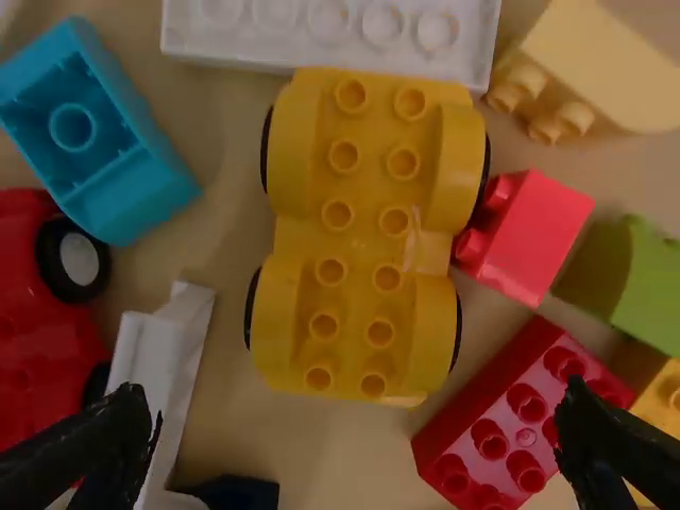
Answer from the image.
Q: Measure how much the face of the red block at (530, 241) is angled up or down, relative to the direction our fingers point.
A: Up by 20°.
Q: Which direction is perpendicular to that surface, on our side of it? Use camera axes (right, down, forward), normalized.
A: (-0.06, 0.09, -0.99)
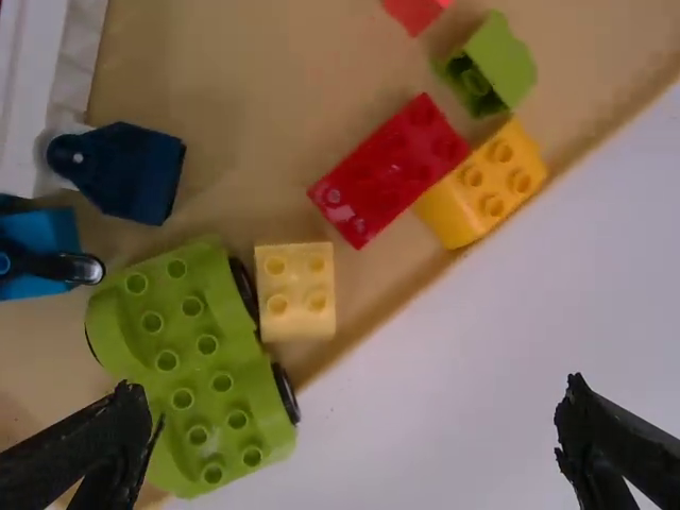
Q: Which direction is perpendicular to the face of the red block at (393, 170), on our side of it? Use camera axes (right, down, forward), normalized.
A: (0.13, 0.17, -0.98)
